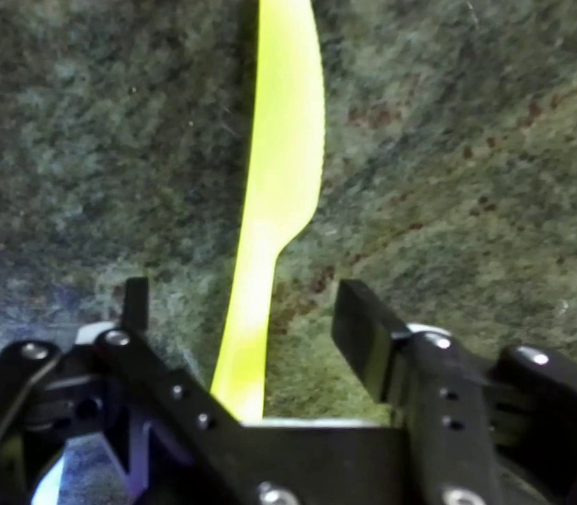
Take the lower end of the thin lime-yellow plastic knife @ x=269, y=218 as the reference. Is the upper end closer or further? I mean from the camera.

closer

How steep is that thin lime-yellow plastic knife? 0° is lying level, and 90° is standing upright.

0 deg

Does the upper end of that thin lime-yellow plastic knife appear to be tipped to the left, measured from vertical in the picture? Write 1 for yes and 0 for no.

0

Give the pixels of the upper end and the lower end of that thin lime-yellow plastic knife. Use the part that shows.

x=310, y=0 and x=232, y=418

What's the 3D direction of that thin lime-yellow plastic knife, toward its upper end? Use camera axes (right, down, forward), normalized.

x=0.18, y=-0.93, z=-0.33

